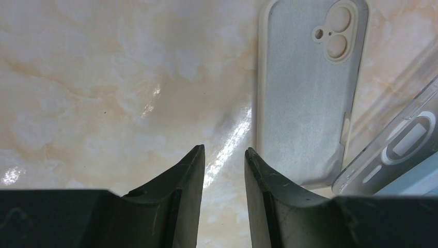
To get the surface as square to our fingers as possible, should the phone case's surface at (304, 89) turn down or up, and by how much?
Turn it 29 degrees down.
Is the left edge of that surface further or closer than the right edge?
Closer.
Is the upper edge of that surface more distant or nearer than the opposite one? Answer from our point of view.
Nearer.
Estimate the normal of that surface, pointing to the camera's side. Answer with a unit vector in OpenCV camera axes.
[0.12, 0.35, -0.93]
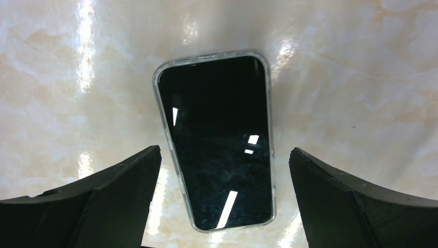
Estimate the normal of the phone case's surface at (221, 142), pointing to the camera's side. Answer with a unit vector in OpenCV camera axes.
[0.03, 0.43, -0.90]
